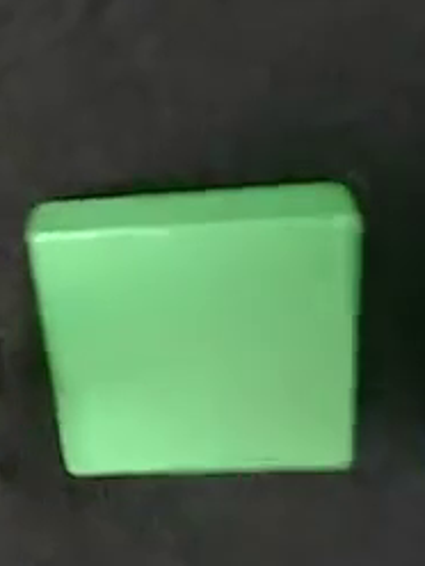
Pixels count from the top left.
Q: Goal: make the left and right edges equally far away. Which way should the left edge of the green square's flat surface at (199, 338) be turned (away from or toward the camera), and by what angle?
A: turn it away from the camera by 1°
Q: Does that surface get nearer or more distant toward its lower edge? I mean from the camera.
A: more distant
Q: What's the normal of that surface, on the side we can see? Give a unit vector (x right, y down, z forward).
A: [0.03, 0.48, -0.88]
